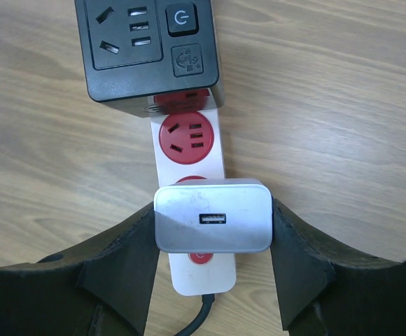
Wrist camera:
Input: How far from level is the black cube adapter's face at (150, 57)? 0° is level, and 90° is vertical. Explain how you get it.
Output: Normal (right, down, forward): [-0.06, 0.07, -1.00]
Up: [-0.17, 0.08, -0.98]
Result: 6 deg
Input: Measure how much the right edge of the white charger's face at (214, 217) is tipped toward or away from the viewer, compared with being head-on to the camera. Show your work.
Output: Normal (right, down, forward): [-0.15, 0.03, -0.99]
Result: Toward the viewer by 6 deg
